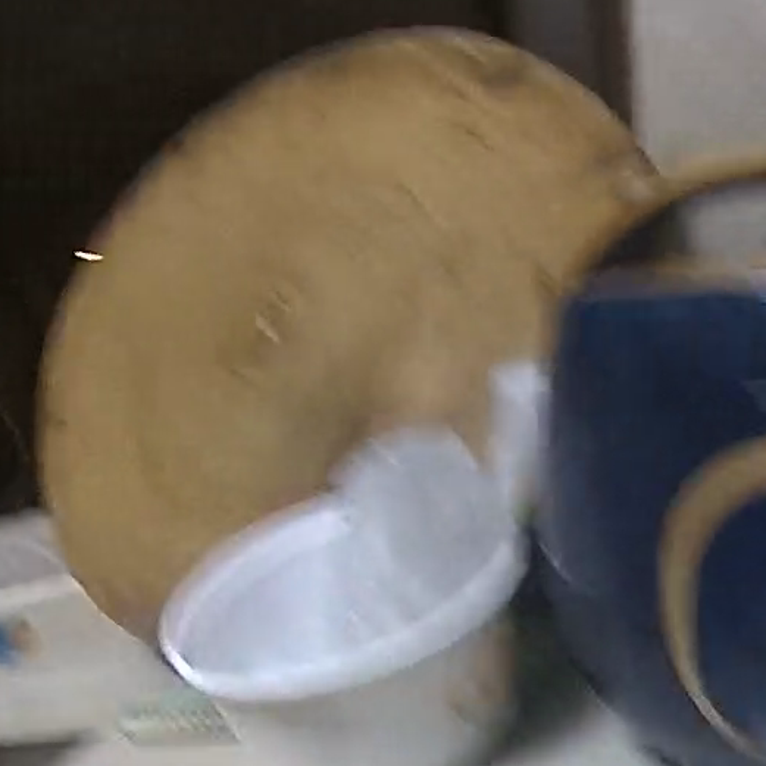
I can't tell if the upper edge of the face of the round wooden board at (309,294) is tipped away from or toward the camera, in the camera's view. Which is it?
Away from the camera

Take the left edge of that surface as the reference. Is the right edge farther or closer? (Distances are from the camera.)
Closer

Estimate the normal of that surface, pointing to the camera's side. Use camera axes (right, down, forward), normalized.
x=-0.56, y=-0.12, z=-0.82

